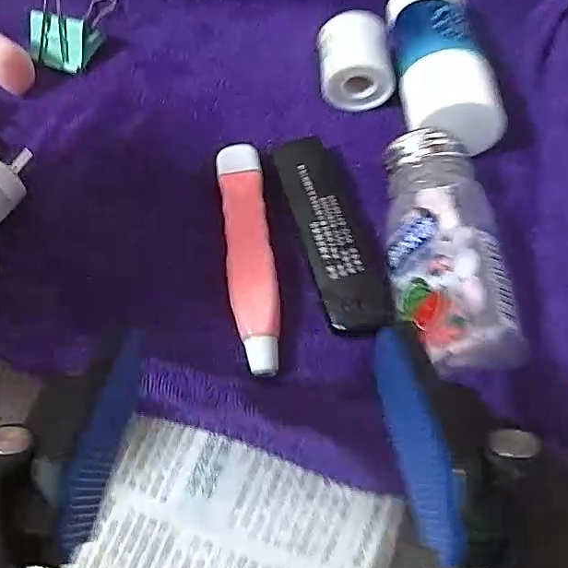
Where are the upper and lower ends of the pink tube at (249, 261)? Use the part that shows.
(235, 145) and (264, 376)

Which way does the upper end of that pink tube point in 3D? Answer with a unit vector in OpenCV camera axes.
x=-0.14, y=-0.91, z=0.38

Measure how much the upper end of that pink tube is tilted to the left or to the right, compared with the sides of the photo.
7° left

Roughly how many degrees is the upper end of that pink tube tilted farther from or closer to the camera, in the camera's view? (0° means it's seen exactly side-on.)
26° farther

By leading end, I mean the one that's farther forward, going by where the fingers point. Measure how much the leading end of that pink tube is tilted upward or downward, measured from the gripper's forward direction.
43° up

